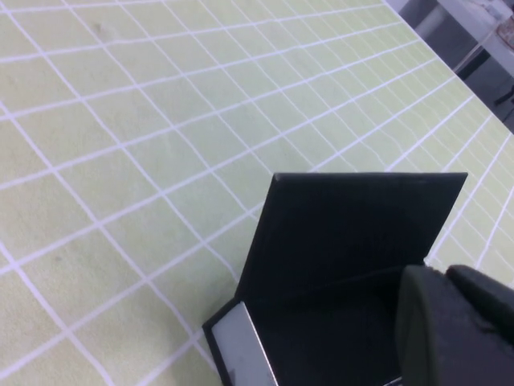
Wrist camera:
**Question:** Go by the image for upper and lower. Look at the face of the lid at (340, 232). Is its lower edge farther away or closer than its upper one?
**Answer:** Farther away.

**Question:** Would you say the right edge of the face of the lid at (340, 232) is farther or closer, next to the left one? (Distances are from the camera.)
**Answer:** Farther.

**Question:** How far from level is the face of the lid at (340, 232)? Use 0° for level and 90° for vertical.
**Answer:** 62 deg.

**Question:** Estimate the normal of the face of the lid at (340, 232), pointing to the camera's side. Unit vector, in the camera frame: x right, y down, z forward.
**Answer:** (0.58, 0.48, -0.66)

